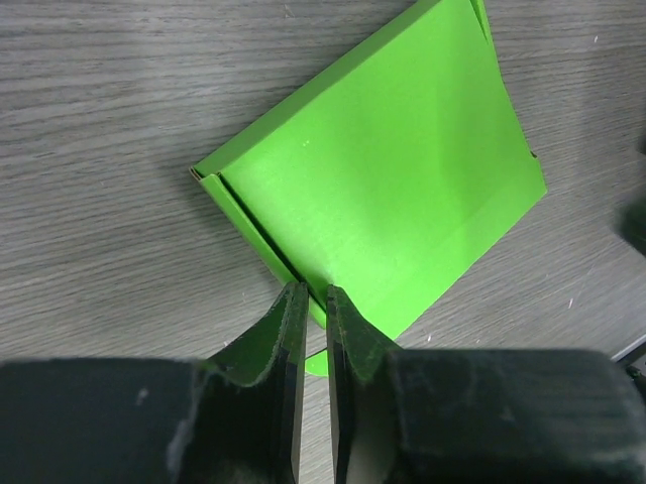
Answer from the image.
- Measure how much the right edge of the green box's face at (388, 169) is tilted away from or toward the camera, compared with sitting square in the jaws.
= 25 degrees away
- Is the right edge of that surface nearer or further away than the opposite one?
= further away
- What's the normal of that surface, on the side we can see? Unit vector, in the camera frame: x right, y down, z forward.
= x=0.44, y=0.22, z=-0.87
